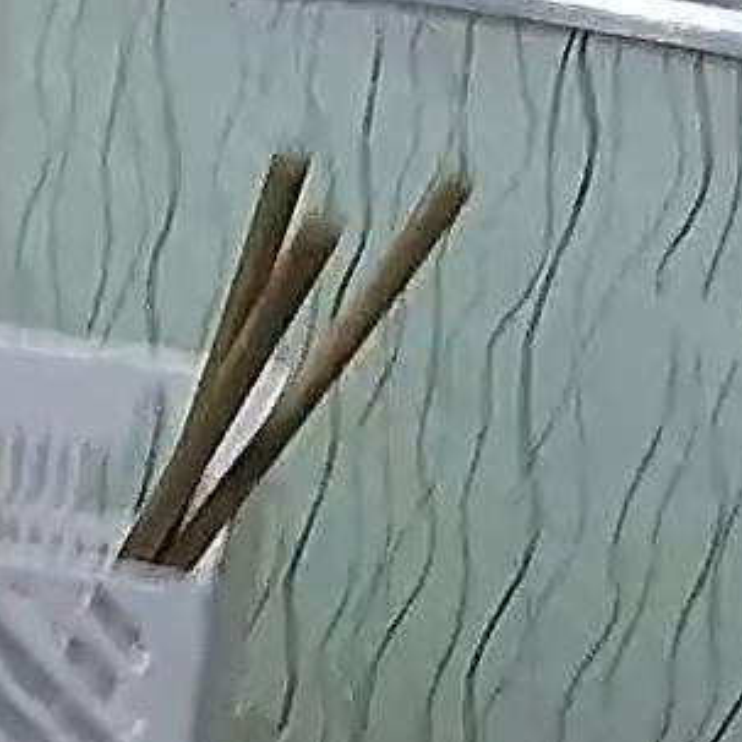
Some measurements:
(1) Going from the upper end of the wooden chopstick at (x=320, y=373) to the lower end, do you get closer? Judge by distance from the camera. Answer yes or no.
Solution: No
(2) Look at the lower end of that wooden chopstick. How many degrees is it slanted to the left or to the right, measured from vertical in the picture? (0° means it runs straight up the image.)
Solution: 36° to the left
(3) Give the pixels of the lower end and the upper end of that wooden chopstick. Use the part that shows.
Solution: (x=175, y=569) and (x=462, y=176)
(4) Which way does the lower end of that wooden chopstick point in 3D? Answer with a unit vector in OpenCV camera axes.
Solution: [-0.57, 0.76, 0.29]
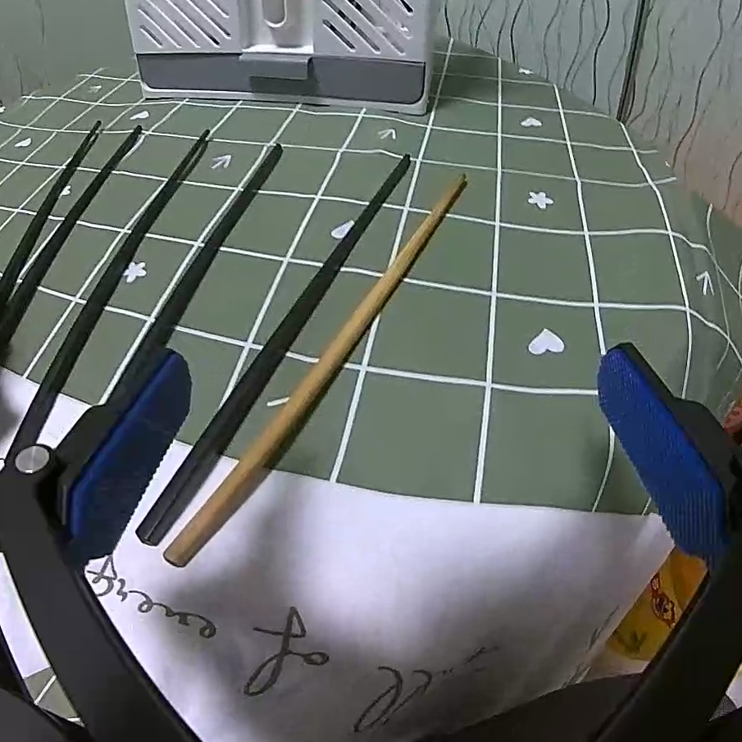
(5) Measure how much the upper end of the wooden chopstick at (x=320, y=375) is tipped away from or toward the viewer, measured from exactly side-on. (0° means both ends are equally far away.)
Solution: 33° away from the viewer
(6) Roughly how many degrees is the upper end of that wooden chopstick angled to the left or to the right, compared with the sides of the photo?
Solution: 37° to the right
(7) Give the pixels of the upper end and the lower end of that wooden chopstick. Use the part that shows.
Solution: (x=464, y=176) and (x=174, y=566)
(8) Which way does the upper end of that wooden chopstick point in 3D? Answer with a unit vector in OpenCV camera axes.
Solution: [0.48, -0.73, 0.48]
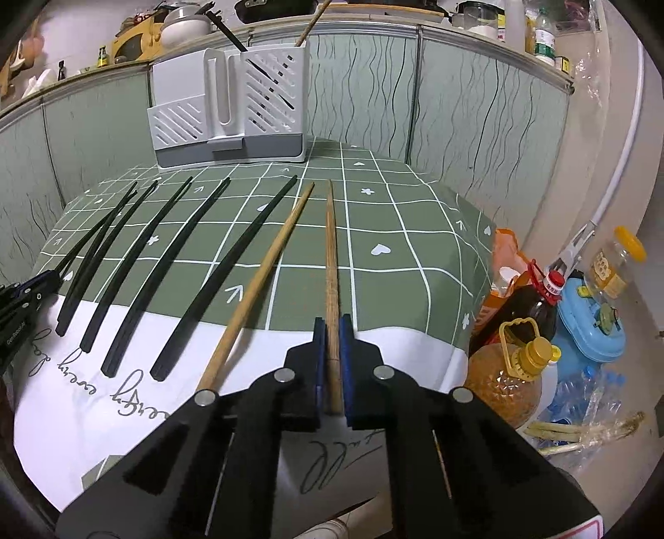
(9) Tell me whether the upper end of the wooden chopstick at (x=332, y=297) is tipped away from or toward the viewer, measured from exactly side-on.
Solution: Away from the viewer
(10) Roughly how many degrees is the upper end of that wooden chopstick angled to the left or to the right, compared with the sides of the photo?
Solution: 1° to the left
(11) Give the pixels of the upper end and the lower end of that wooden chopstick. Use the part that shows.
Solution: (x=330, y=180) and (x=334, y=414)
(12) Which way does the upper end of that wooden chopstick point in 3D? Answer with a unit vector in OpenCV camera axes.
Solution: [-0.01, -0.64, 0.77]
